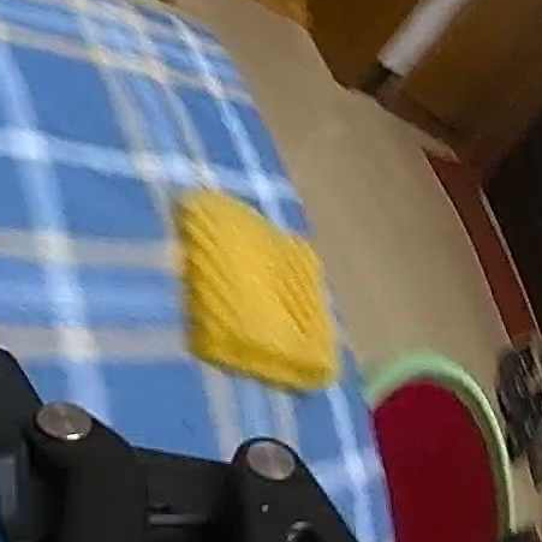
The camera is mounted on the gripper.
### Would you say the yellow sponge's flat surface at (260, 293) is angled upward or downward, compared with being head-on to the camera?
upward

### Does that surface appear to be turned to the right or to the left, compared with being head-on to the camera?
to the right

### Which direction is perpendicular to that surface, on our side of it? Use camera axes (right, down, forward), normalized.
[0.69, -0.52, -0.50]

